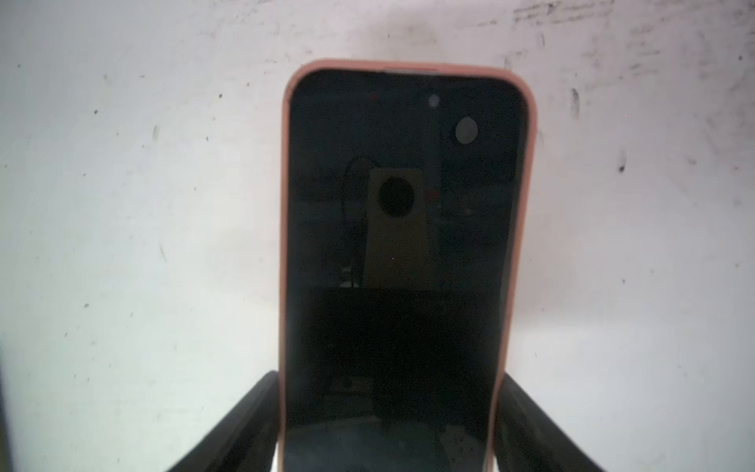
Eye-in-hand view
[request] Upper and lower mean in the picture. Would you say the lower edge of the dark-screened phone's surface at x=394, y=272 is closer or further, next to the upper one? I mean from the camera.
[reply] further
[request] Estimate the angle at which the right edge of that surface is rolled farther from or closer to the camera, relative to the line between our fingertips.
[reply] 2° closer to the camera
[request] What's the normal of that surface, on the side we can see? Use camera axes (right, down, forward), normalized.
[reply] (-0.05, 0.11, -0.99)
